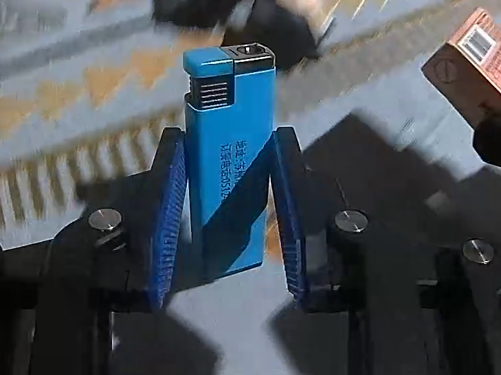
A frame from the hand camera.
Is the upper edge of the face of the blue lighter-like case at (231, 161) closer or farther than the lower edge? Closer.
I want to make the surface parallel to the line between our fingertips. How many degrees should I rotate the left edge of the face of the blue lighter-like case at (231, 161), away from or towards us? Turn it 20 deg away from us.
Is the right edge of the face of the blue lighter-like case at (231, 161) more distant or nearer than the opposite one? More distant.
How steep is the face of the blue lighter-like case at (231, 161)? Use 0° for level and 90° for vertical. 54 deg.
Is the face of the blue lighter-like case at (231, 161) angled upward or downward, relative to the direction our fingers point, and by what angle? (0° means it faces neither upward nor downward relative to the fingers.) 3 deg upward.
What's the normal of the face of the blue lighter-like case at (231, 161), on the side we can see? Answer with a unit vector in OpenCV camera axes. (0.41, 0.51, -0.76)
